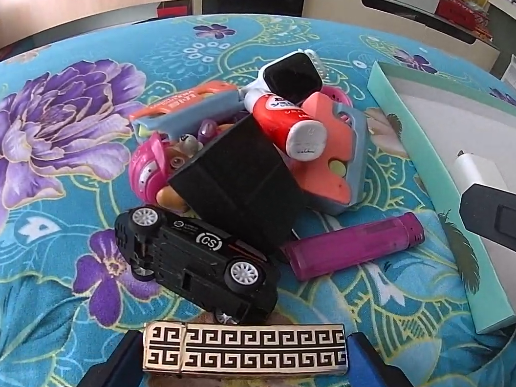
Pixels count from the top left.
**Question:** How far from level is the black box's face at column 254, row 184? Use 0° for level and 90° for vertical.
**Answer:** 43°.

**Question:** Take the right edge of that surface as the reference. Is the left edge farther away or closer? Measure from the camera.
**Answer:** Closer.

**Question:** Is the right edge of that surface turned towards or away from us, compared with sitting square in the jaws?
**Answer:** Away.

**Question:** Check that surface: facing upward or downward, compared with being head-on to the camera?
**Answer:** Up.

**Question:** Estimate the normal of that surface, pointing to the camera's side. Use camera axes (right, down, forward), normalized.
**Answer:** [0.69, -0.20, -0.70]

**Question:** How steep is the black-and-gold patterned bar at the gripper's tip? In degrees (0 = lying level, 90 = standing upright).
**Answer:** 0°.

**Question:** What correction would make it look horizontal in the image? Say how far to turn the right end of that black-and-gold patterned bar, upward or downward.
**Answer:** 0°.

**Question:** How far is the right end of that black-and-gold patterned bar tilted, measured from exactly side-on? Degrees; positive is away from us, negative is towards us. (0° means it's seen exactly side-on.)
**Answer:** 5

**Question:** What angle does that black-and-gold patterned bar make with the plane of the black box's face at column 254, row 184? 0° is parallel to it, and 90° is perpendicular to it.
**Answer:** 37°.

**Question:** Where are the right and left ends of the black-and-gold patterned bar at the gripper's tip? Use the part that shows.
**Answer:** column 347, row 348 and column 142, row 347

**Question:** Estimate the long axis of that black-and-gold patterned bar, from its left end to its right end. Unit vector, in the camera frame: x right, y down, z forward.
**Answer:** [0.99, 0.04, 0.10]

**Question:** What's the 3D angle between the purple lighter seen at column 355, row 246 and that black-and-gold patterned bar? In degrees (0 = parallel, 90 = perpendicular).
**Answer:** 17°.

